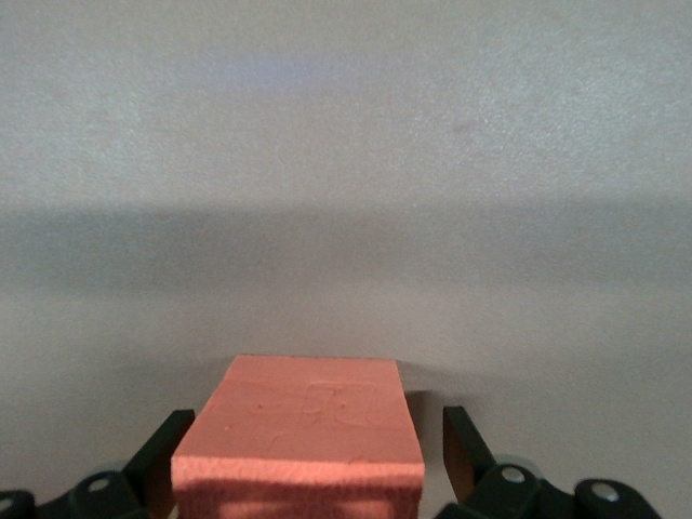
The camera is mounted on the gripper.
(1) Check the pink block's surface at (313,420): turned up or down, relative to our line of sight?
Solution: up
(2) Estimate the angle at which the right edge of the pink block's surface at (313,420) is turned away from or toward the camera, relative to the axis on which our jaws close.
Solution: 3 degrees away
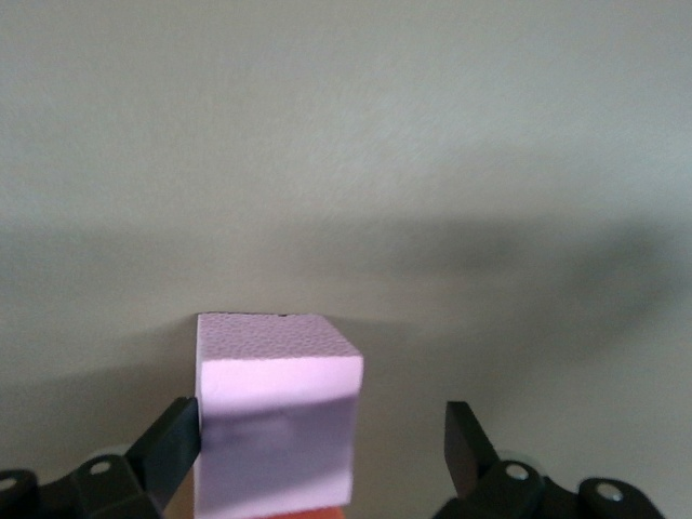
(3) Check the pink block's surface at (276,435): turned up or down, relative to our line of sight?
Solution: down
